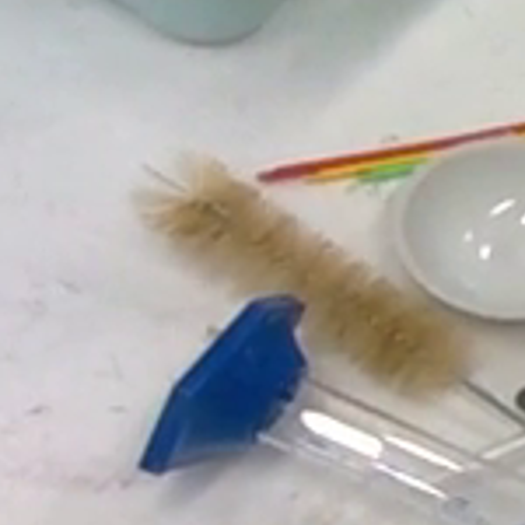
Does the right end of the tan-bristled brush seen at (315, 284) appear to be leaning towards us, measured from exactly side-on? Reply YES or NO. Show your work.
Ends: right (457, 382); left (159, 178)
Axis, left to right (right, down, forward): [0.73, 0.62, -0.30]
Result: YES
